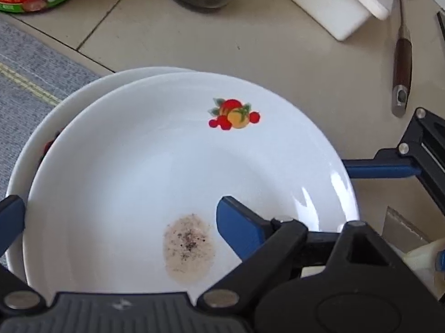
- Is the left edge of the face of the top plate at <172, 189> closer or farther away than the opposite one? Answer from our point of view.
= Closer.
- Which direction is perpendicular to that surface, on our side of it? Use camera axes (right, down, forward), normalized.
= x=0.43, y=-0.04, z=-0.90
